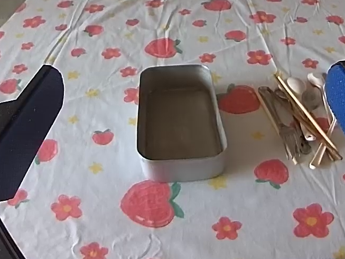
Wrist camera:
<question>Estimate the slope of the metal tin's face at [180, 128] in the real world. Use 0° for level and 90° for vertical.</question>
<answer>1 degree</answer>
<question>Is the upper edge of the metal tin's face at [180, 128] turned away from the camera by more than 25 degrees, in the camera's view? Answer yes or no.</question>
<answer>yes</answer>
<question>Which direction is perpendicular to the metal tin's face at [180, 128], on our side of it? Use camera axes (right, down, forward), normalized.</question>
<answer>[-0.07, -0.66, -0.75]</answer>
